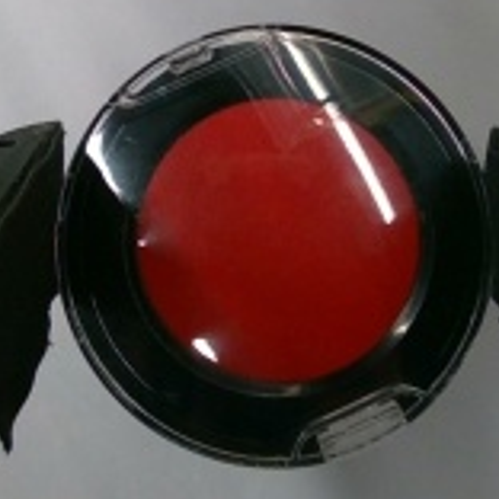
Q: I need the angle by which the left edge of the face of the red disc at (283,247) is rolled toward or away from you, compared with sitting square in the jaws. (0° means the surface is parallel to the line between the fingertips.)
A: 3 degrees away from me
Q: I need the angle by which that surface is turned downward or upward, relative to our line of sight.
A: 6 degrees downward
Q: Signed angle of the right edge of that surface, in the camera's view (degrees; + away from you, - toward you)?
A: 4
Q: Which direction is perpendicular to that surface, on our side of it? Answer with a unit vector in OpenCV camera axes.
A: x=0.03, y=0.11, z=-0.99
